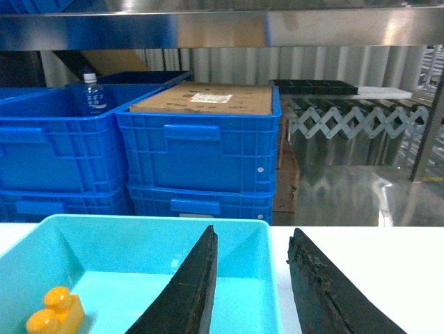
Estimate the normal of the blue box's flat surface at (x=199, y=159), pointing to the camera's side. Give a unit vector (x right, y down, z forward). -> x=-0.15, y=0.43, z=-0.89
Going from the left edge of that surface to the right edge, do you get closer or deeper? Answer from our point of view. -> closer
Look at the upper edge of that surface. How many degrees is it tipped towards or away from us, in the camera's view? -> towards us by 25°
